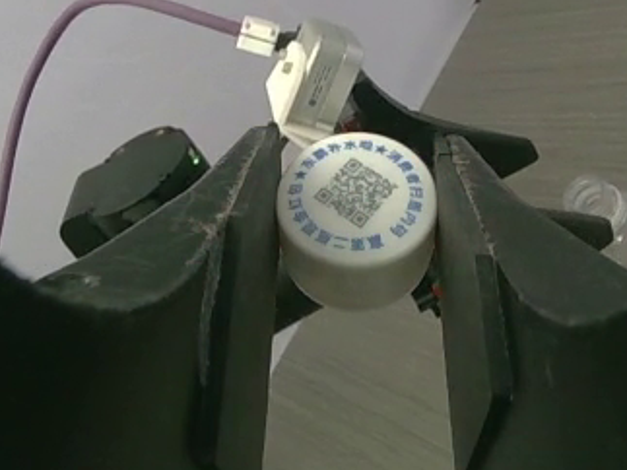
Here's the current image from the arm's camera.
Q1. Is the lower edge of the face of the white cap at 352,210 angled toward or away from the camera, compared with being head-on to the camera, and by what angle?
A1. 35° toward

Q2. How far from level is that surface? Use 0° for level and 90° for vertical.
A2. 44°

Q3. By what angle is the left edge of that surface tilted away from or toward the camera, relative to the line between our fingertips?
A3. 2° toward

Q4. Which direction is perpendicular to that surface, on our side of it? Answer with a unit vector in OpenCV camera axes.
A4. x=-0.02, y=-0.54, z=-0.84

